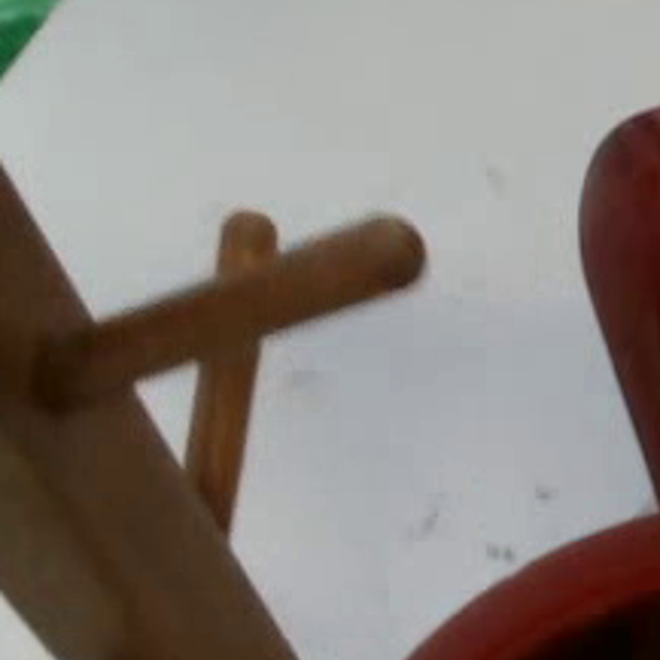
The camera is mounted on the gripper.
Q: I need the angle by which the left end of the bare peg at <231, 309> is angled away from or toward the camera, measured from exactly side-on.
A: Away by 48 deg
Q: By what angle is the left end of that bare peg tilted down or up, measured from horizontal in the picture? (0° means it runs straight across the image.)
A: Down by 20 deg
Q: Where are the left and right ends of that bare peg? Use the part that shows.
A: <26, 383> and <423, 241>
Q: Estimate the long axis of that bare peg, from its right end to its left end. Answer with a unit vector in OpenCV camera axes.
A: [-0.66, 0.25, 0.71]
